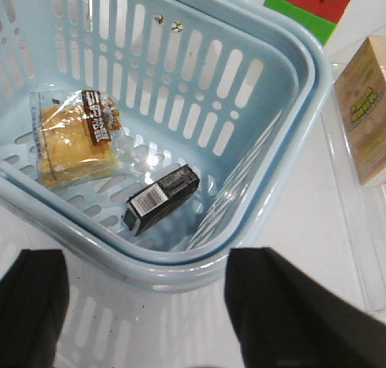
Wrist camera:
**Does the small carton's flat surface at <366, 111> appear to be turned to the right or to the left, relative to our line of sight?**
Left.

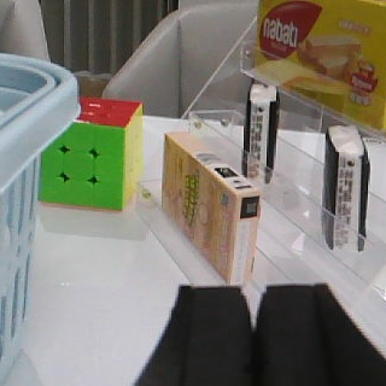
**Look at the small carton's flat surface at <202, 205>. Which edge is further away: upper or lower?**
Lower.

